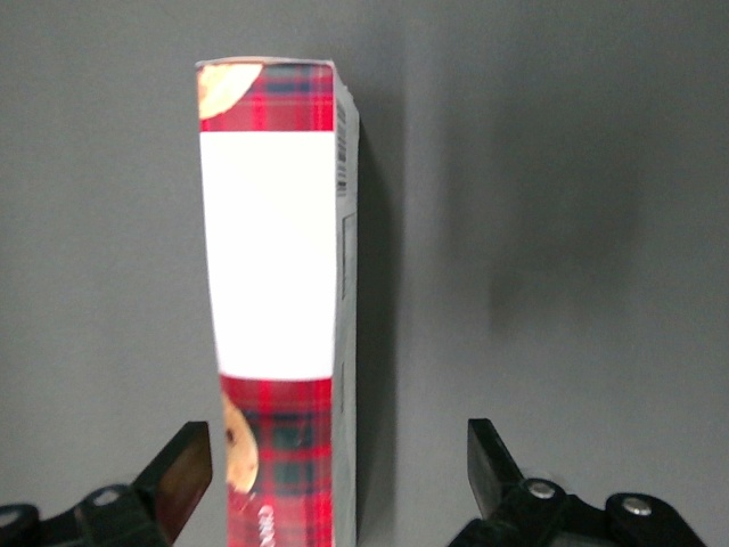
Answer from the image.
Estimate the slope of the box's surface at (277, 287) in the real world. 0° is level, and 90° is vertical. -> 4°
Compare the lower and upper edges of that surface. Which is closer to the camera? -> Upper
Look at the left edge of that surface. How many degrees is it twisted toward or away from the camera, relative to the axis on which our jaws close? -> 3° away
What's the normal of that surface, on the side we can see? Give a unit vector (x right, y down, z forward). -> [-0.05, 0.14, -0.99]
